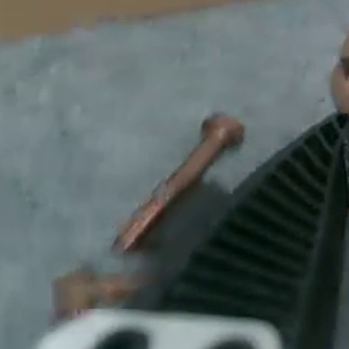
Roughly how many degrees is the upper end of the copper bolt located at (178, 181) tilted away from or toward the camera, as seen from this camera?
27 degrees away
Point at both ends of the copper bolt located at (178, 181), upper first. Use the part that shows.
(235, 118) and (117, 250)
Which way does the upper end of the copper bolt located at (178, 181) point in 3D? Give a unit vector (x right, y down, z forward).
(0.58, -0.68, 0.44)
